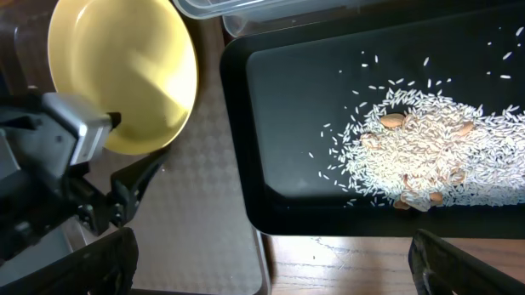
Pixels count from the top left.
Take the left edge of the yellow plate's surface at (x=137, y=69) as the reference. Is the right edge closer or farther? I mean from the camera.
Closer.

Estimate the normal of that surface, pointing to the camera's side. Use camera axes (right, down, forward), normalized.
(-0.29, 0.27, -0.92)

